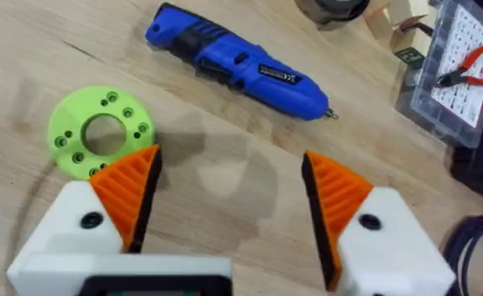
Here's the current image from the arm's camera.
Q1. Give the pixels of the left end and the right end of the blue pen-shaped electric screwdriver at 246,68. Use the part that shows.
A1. 153,17 and 337,118

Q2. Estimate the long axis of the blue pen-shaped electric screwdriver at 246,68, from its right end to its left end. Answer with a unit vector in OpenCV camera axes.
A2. x=-0.86, y=-0.41, z=-0.29

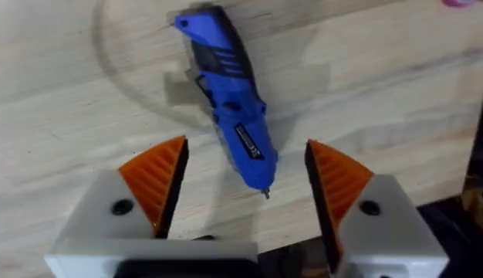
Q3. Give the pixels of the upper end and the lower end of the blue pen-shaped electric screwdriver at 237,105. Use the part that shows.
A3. 205,6 and 267,198

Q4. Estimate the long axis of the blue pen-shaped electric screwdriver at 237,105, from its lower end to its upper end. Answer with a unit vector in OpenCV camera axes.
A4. x=-0.28, y=-0.86, z=-0.43

